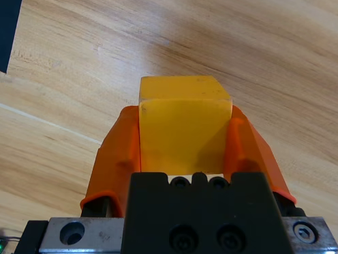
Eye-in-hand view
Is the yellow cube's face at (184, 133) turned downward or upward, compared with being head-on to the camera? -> downward
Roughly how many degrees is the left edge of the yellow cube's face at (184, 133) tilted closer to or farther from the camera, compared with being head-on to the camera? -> closer to the camera by 7 degrees
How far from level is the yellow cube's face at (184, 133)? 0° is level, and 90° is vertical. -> 5 degrees
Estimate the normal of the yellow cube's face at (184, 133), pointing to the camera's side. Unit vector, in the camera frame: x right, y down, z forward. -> [0.05, 0.46, -0.89]
